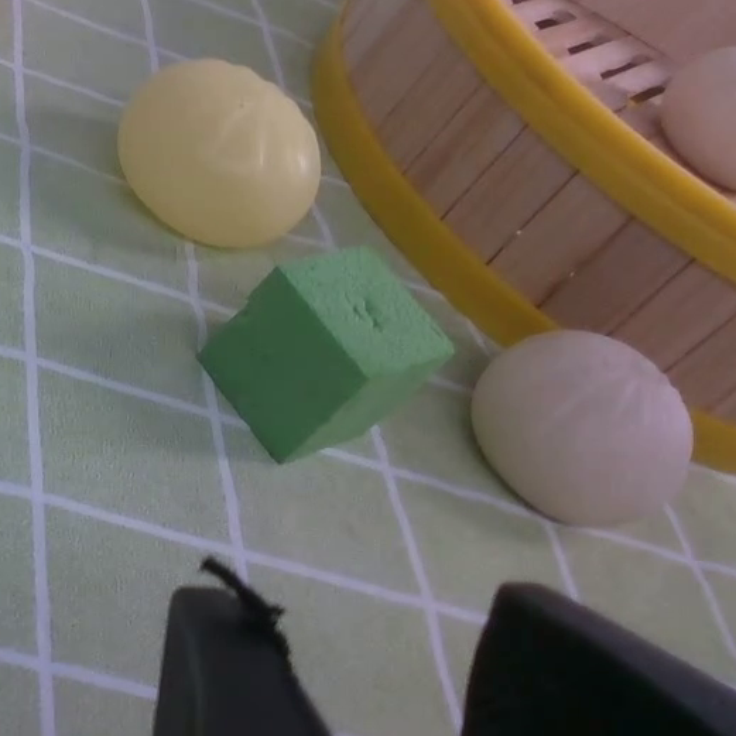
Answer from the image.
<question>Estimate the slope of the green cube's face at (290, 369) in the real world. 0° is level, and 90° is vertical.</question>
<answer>90 deg</answer>
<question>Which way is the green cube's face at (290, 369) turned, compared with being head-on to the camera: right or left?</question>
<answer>Left</answer>
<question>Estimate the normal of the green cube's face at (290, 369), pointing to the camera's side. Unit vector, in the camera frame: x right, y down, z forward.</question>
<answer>x=-0.53, y=0.20, z=-0.83</answer>
